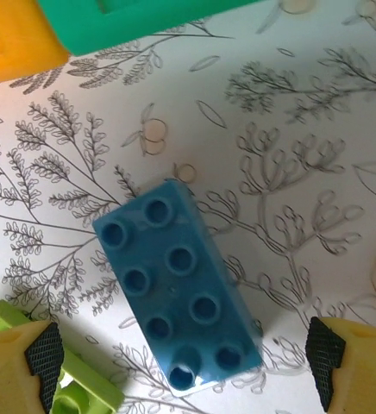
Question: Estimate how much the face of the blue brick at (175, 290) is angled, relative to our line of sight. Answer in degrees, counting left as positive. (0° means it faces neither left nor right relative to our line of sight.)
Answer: 12

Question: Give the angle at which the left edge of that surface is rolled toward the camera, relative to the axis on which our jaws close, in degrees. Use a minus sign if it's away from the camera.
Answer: -11

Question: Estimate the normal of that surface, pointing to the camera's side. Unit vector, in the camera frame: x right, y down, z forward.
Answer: [-0.17, 0.00, -0.98]

